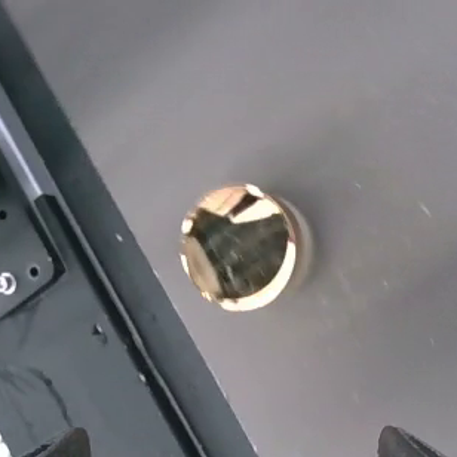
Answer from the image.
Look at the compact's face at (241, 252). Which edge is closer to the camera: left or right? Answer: the right edge
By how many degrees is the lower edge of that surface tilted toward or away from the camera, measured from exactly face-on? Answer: 1° toward the camera
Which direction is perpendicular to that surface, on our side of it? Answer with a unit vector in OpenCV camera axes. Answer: [-0.29, -0.06, -0.95]
